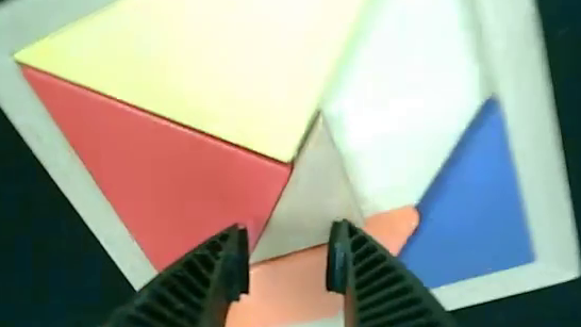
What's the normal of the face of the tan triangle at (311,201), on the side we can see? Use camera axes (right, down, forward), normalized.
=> x=-0.02, y=0.47, z=-0.88
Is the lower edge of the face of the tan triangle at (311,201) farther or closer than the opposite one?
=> Farther
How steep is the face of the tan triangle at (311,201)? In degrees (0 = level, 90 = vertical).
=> 0 degrees
